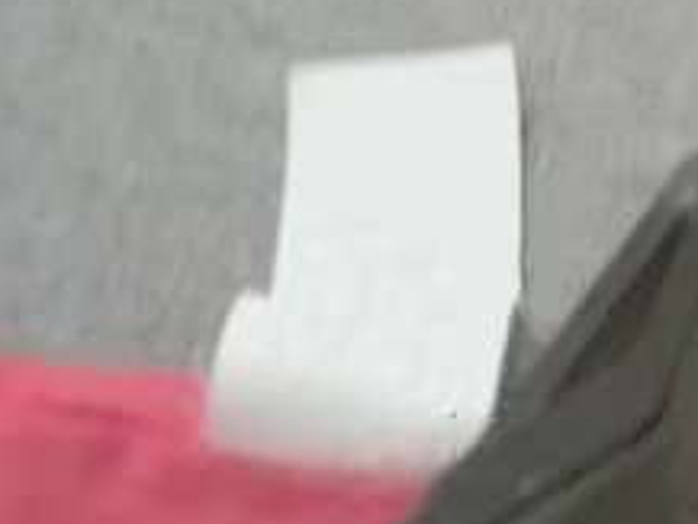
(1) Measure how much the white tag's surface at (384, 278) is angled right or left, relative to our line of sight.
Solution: left by 11 degrees
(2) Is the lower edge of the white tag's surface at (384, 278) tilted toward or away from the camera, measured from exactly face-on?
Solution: toward the camera
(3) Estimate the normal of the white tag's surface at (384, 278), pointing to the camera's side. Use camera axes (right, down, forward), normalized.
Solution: x=-0.18, y=-0.52, z=-0.83
